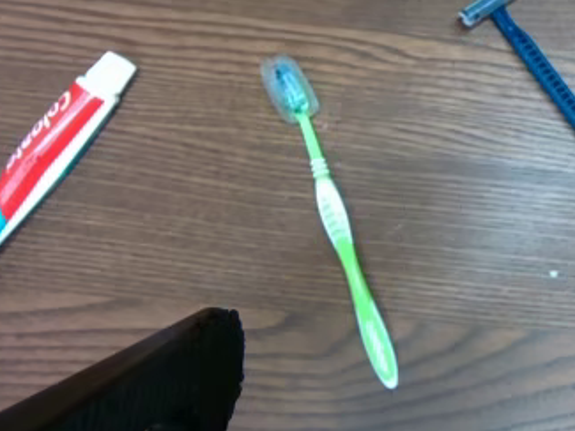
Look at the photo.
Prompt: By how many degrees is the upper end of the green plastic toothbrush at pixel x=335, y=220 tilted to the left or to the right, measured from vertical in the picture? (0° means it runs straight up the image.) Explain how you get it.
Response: Ends: upper x=282, y=54; lower x=391, y=388
Result: 18 degrees left.

